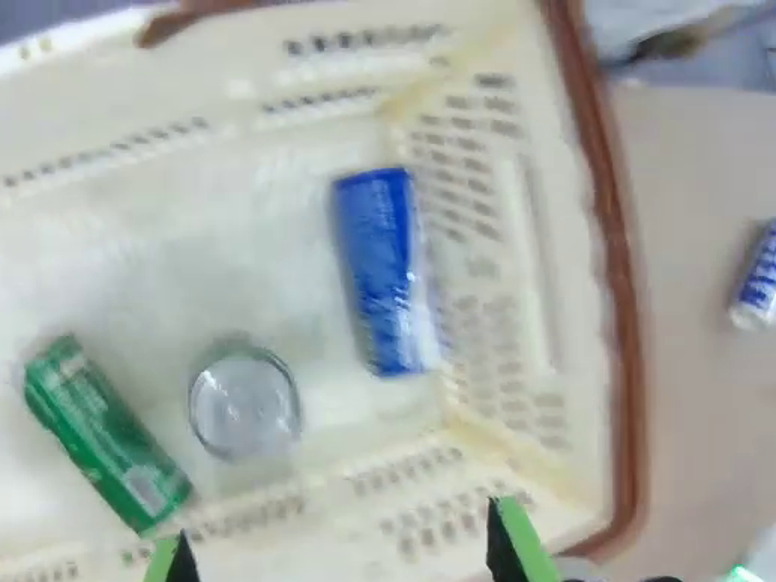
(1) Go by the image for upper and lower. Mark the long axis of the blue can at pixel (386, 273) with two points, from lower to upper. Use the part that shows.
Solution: (404, 375) and (367, 171)
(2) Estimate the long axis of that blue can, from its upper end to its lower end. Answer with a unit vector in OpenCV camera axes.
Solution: [0.17, 0.98, 0.09]
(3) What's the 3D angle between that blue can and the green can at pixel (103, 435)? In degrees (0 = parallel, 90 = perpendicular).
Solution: 24°
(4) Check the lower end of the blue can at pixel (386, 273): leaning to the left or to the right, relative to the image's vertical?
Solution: right
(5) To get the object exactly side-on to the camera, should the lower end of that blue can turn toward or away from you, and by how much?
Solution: turn it toward me by 4°
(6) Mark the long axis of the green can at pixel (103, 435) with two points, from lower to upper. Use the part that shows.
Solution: (168, 516) and (41, 351)
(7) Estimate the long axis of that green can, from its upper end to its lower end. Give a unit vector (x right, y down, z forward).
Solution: [0.55, 0.82, 0.14]
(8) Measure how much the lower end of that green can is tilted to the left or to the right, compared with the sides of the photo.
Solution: right by 38°
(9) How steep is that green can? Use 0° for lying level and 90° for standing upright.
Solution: 4°
